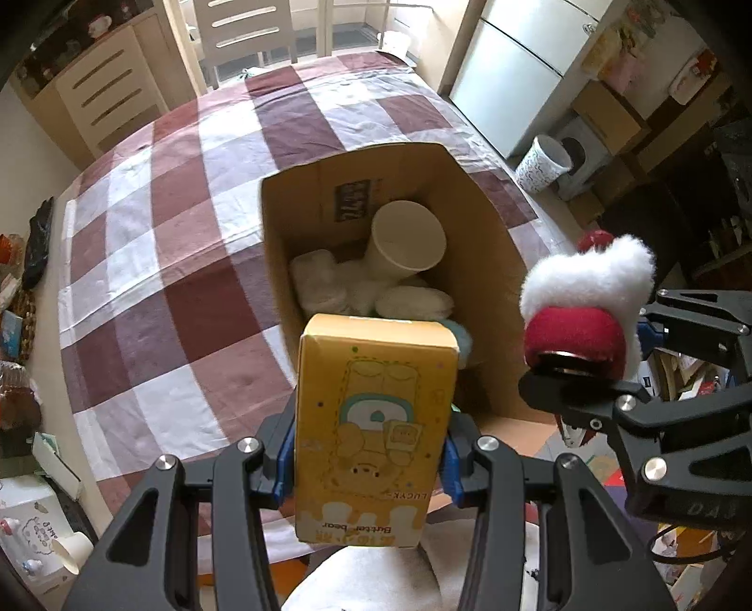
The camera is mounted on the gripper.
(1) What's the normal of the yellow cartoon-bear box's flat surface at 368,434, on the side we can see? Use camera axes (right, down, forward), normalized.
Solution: (0.06, -0.02, -1.00)
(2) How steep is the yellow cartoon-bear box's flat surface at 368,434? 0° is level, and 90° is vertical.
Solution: 13 deg
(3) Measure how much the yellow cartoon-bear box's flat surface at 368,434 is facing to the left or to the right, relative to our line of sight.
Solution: 2 deg to the right
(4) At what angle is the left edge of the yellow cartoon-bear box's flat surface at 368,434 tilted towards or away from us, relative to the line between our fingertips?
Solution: 1 deg towards us
